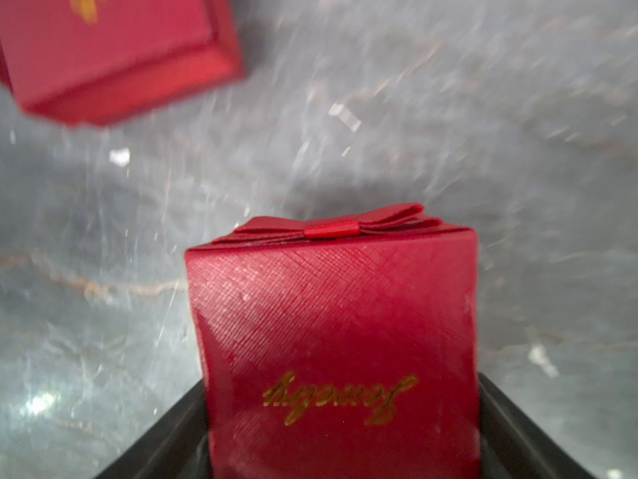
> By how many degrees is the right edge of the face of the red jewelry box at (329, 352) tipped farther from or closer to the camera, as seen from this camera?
3 deg closer to the camera
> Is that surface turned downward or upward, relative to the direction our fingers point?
upward
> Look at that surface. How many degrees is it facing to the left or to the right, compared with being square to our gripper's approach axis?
0 deg
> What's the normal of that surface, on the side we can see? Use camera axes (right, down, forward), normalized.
[-0.09, 0.05, -0.99]
